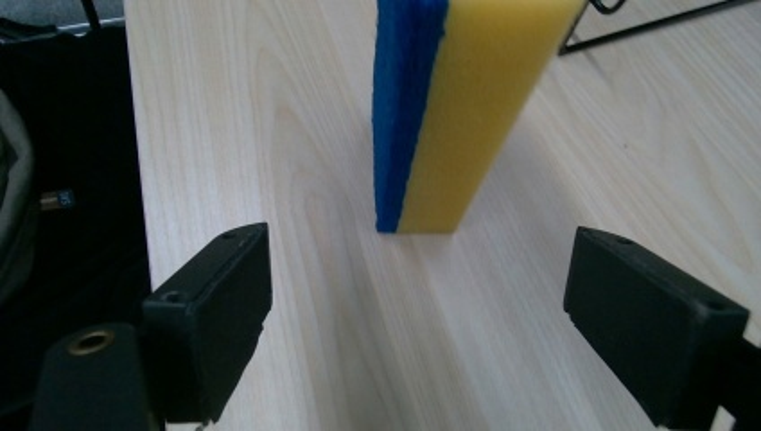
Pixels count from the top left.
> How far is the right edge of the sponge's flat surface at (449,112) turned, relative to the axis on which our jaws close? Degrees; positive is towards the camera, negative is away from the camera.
-1
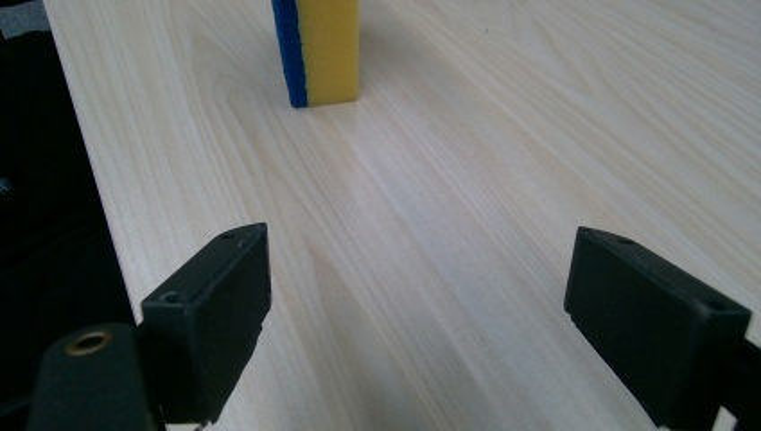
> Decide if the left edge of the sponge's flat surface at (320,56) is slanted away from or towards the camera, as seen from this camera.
Towards the camera.
